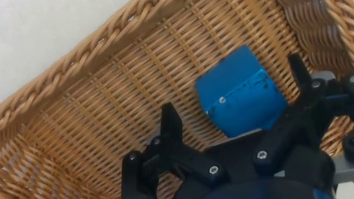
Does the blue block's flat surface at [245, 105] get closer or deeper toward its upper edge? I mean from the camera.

Closer.

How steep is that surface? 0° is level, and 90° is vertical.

6°.

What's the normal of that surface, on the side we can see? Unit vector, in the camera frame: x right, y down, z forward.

[-0.02, 0.48, -0.88]

